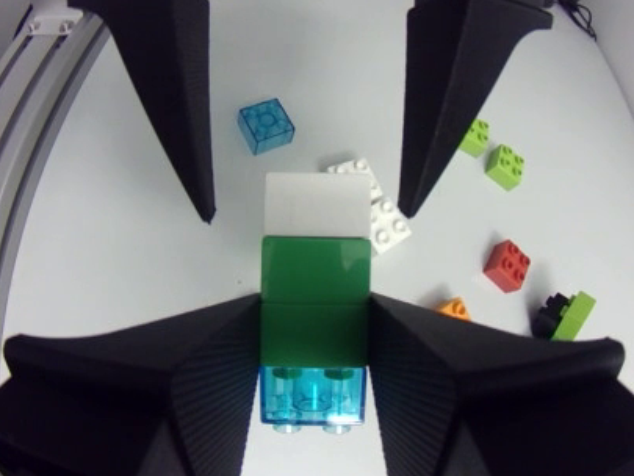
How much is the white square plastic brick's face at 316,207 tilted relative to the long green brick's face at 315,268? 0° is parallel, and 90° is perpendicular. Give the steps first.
Normal (right, down, forward): x=0.03, y=-0.08, z=-1.00
Other normal: x=0.02, y=-0.09, z=-1.00
Result: 1°.
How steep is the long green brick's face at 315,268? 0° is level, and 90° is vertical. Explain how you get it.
Normal (right, down, forward): x=0.02, y=-0.09, z=-1.00
Up: x=0.24, y=-0.28, z=-0.93
Result: 17°.
